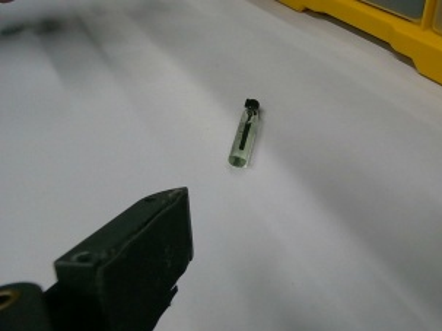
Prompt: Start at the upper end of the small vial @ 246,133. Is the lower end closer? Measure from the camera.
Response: yes

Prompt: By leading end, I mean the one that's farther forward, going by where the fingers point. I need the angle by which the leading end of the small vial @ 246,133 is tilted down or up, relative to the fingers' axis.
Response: 35° up

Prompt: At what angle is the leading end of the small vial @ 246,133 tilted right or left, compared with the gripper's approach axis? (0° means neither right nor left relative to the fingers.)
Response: 5° right

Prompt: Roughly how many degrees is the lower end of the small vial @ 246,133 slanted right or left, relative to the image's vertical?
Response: 15° left

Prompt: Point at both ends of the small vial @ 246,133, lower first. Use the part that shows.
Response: 237,167 and 255,100

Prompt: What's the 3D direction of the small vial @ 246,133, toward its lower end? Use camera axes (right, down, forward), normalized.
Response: [-0.24, 0.78, -0.58]

